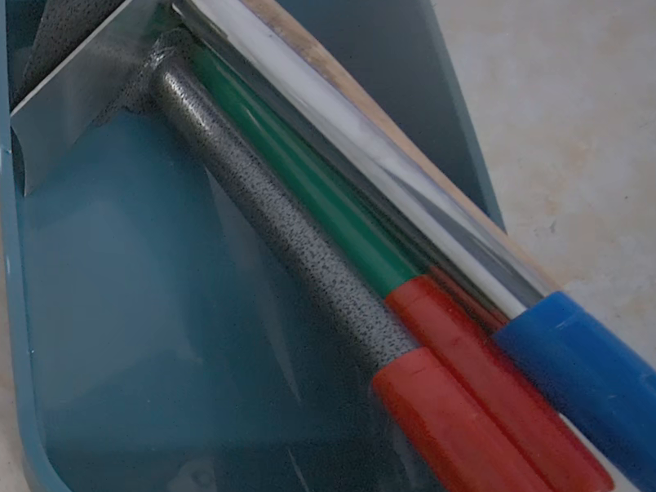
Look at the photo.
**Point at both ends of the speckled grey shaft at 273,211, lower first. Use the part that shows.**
395,360 and 155,67

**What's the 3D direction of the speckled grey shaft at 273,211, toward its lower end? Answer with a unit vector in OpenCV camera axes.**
[0.60, 0.74, -0.31]

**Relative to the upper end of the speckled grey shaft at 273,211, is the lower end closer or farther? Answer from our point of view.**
closer

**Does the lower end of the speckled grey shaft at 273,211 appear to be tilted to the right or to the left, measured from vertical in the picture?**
right

